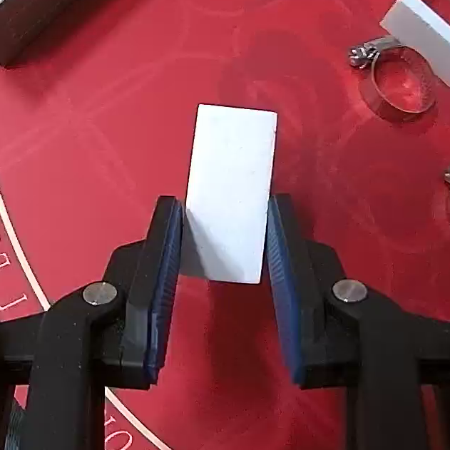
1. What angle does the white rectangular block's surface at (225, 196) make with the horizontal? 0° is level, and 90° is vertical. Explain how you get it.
Normal (right, down, forward): (0.02, 0.07, -1.00)
Up: (0.14, -0.12, -0.98)
Result: 13°
